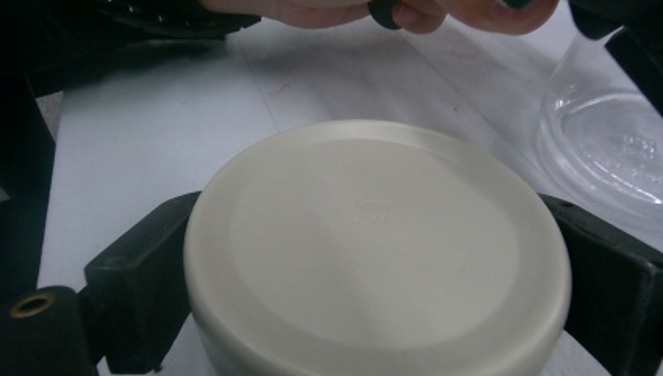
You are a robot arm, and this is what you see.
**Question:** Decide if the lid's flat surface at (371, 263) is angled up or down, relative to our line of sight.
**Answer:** Up

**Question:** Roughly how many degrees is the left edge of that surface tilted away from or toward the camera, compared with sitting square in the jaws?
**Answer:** 1° toward the camera

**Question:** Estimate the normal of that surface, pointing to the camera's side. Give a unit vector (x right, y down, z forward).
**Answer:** x=0.02, y=-0.71, z=-0.71

